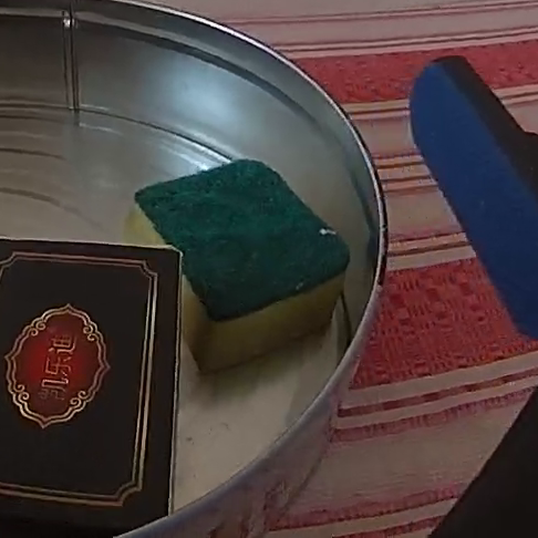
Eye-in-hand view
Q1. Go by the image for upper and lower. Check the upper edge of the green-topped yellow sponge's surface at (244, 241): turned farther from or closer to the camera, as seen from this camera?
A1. farther from the camera

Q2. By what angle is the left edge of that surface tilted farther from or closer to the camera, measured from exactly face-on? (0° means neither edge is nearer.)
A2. 6° closer to the camera

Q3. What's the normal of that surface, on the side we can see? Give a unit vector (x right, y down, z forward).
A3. (0.10, -0.63, -0.77)

